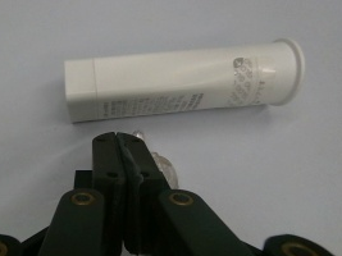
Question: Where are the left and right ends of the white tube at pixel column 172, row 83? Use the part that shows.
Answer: column 65, row 93 and column 304, row 70

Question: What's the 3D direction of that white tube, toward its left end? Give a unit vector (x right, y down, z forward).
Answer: (-0.97, 0.08, -0.23)

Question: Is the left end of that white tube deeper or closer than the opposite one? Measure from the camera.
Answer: closer

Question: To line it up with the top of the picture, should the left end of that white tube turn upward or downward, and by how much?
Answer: turn it 5 deg upward

